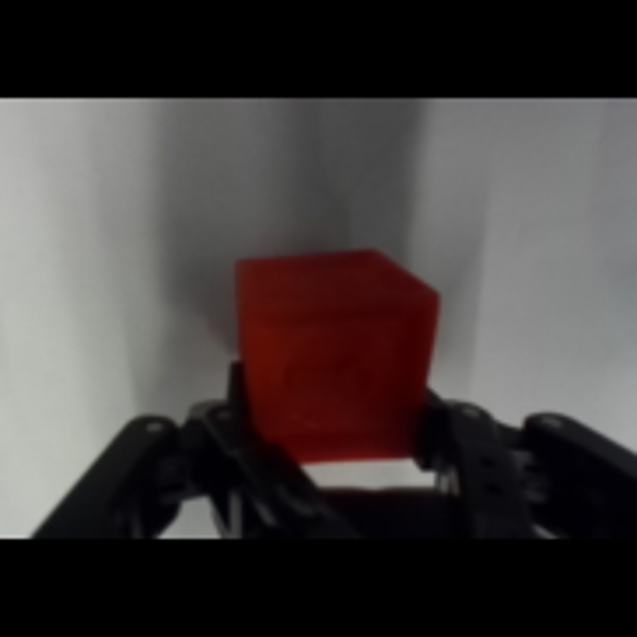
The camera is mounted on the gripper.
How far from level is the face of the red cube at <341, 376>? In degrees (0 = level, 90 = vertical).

5°

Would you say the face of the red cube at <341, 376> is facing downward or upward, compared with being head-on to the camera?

down

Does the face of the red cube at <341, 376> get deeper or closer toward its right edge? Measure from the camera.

deeper

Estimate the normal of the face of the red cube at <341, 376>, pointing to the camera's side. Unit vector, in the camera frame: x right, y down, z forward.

[0.21, 0.30, -0.93]

